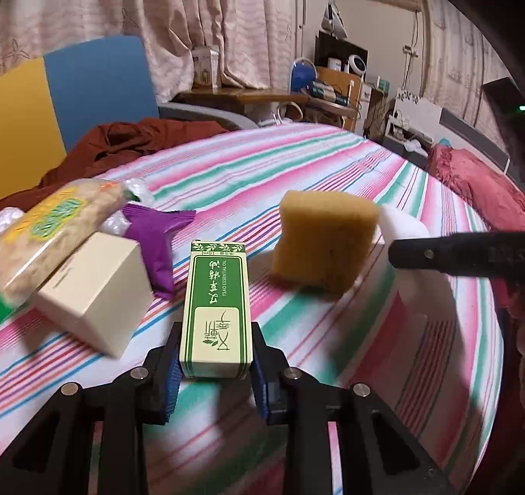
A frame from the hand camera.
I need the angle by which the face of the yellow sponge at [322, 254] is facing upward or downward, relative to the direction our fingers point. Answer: down by 34 degrees
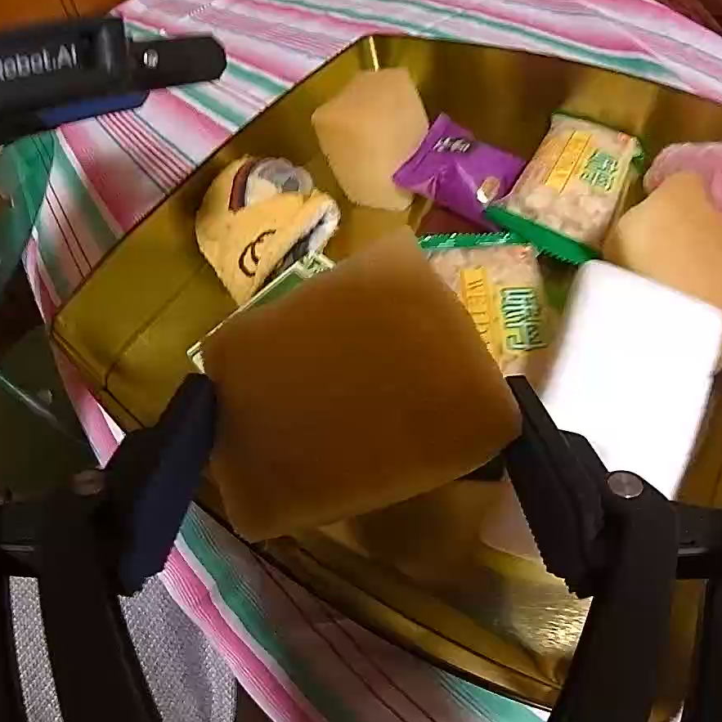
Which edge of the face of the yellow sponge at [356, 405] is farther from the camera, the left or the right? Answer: left
